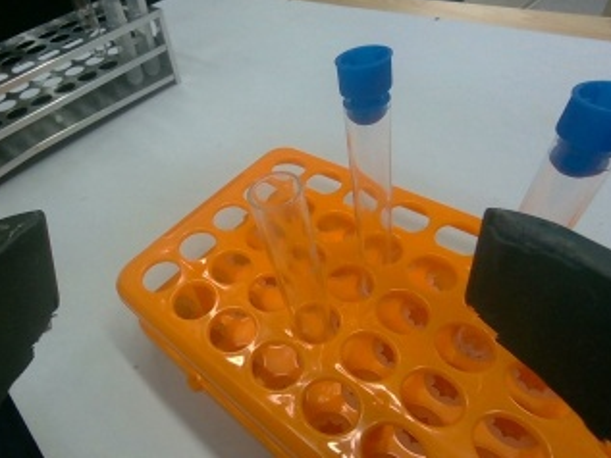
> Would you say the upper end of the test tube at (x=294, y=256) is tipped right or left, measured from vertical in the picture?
left
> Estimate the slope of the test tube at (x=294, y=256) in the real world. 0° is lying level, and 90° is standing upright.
83 deg
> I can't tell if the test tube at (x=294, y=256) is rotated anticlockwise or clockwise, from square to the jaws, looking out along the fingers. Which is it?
anticlockwise
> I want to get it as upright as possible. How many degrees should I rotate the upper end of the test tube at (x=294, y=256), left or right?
turn it 7 deg right
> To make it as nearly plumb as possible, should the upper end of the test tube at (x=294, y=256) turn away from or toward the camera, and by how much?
0 deg
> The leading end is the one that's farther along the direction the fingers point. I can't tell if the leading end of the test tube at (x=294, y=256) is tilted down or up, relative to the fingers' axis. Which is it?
down
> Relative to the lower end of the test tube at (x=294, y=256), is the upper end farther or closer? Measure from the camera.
closer
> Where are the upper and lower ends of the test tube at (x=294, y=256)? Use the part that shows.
(x=269, y=173) and (x=321, y=342)
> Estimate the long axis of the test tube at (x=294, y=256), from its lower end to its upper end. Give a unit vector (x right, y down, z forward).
x=-0.17, y=-0.68, z=-0.71
